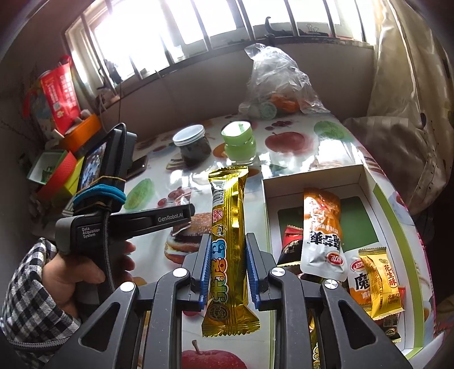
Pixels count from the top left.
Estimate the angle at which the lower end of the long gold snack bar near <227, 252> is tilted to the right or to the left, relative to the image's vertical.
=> 0°.
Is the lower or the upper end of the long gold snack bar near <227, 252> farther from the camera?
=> Upper.
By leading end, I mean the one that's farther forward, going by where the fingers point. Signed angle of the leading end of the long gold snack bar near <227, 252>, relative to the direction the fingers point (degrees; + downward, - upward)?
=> -37
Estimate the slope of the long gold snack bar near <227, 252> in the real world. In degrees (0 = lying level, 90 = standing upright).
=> 7°.
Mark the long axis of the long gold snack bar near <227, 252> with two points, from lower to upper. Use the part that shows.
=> <227, 337> and <228, 165>
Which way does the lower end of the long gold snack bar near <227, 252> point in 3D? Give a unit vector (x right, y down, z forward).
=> (0.00, 0.76, -0.65)
